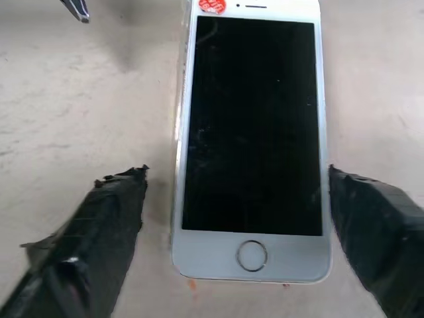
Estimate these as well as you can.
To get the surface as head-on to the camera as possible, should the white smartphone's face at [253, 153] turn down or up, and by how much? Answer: Turn it 13 deg down.
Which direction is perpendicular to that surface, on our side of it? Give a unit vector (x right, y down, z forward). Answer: x=0.04, y=-0.21, z=-0.98
